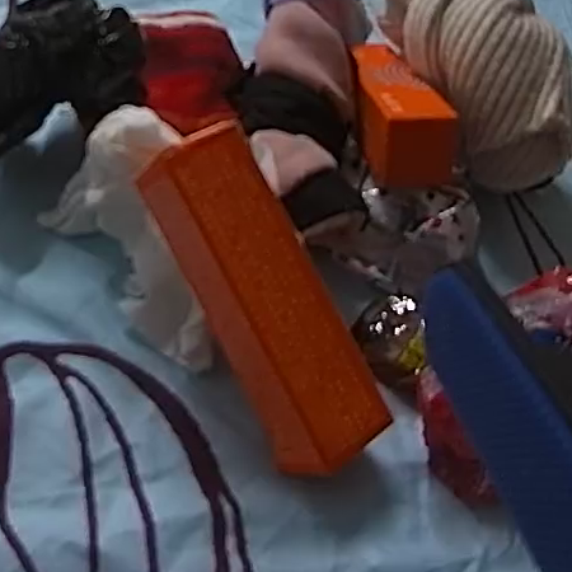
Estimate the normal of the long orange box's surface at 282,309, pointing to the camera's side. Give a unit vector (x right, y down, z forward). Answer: (0.47, -0.11, -0.88)
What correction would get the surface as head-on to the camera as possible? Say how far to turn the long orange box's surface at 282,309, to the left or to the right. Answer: Turn it left by 28°
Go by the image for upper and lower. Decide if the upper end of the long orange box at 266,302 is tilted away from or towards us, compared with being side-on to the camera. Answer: Towards
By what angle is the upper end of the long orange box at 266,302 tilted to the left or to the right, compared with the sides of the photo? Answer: Left by 28°
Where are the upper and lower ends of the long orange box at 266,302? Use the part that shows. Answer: 181,141 and 350,463
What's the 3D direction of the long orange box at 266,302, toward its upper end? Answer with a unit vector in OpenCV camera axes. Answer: (-0.46, -0.87, -0.16)
